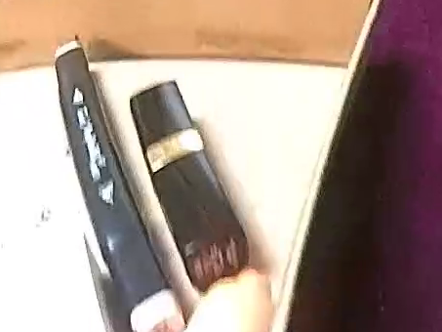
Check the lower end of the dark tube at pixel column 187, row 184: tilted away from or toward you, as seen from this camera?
Toward me
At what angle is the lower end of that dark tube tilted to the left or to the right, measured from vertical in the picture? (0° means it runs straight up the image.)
To the right by 23 degrees
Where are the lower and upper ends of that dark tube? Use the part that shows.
column 231, row 280 and column 149, row 86
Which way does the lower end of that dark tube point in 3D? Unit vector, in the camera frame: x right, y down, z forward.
(0.36, 0.64, -0.68)
